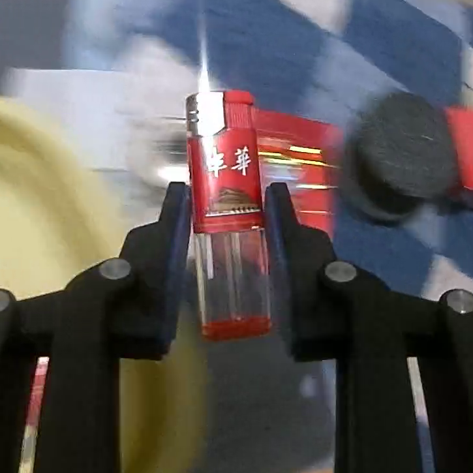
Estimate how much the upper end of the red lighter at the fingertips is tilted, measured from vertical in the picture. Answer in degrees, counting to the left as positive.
5
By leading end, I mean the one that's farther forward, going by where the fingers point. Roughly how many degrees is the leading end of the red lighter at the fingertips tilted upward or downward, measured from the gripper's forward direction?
up by 57°
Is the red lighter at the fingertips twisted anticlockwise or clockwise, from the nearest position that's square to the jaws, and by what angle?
anticlockwise by 6°
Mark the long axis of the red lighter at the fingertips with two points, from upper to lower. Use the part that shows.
(217, 90) and (238, 338)
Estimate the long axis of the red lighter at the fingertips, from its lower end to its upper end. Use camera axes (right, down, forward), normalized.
[-0.09, -1.00, -0.04]
